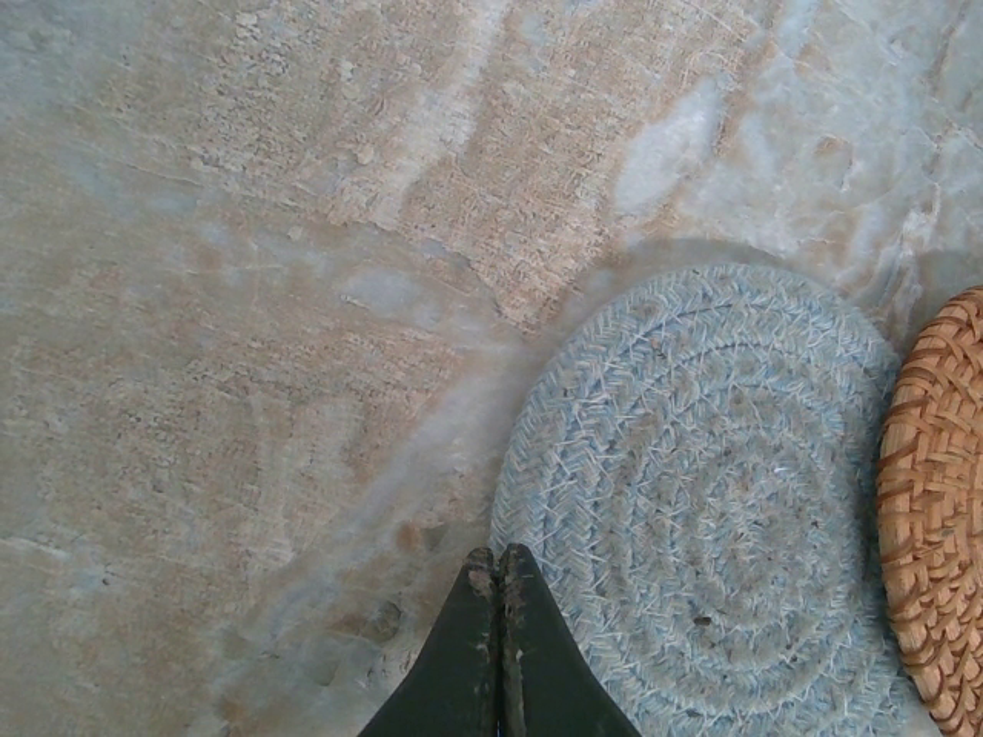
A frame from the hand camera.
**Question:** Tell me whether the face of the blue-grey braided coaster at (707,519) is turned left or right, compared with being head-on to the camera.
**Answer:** right

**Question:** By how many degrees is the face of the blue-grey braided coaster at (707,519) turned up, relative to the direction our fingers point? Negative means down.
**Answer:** 32

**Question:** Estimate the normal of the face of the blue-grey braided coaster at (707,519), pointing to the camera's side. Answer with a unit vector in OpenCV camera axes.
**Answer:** (0.32, -0.08, -0.95)

